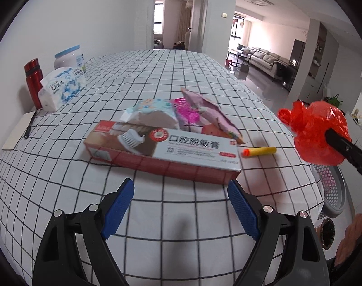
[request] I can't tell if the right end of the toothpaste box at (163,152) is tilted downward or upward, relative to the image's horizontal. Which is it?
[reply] Downward
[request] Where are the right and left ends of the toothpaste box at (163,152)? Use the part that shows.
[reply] (241,165) and (85,136)
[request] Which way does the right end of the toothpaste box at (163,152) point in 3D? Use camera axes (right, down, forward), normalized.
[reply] (0.98, 0.16, -0.06)
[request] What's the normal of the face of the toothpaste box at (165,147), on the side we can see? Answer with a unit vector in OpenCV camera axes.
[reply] (0.07, -0.67, -0.74)
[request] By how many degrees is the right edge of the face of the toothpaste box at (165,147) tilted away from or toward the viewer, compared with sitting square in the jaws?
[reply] 3 degrees away from the viewer
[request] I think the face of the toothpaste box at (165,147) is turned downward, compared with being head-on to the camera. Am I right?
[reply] No
